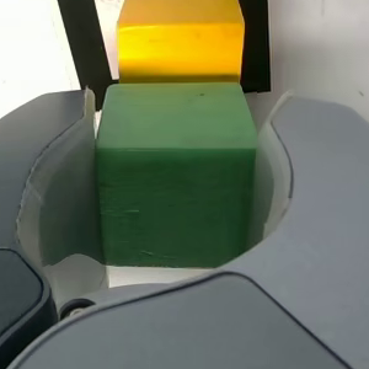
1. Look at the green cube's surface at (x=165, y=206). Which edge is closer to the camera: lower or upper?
the upper edge
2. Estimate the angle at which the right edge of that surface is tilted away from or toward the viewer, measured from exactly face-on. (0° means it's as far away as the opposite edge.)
toward the viewer by 4 deg
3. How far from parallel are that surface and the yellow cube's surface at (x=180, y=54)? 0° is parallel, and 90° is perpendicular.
5 deg
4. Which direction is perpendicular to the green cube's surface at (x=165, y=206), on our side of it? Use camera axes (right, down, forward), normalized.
x=-0.02, y=0.49, z=-0.87
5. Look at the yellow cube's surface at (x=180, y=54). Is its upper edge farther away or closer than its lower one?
closer
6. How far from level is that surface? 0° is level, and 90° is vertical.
5 deg
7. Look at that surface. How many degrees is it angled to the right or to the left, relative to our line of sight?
to the left by 1 deg
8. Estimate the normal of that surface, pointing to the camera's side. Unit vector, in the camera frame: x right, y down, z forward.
x=-0.02, y=0.57, z=-0.82
